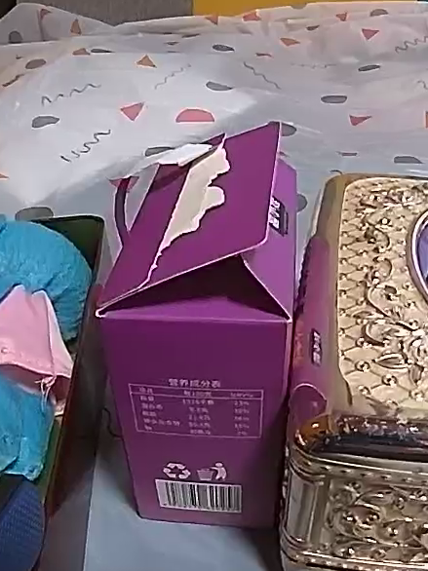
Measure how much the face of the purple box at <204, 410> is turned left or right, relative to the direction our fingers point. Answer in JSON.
{"direction": "left", "degrees": 3}

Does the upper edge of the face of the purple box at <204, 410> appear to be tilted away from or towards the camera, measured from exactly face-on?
towards

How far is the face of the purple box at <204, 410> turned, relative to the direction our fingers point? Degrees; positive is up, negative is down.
-24

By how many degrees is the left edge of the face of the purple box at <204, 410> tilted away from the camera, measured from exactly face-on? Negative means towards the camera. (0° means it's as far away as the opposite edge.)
8

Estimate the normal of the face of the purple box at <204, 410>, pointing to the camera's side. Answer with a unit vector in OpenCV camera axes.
(-0.08, 0.59, -0.80)

